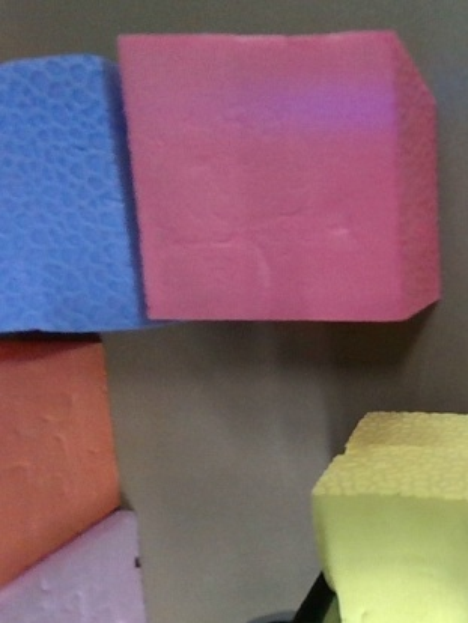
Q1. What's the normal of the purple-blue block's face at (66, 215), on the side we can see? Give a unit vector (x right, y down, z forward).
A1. x=-0.43, y=0.09, z=-0.90

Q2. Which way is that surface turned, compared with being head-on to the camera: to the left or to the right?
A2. Left

